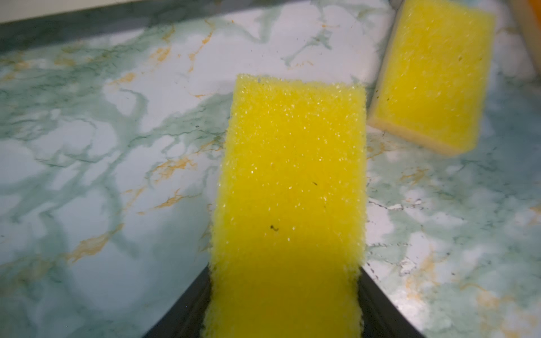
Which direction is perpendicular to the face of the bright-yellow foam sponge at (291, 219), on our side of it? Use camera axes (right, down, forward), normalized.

(-0.05, -0.16, -0.99)

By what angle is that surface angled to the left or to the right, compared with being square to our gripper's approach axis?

0°

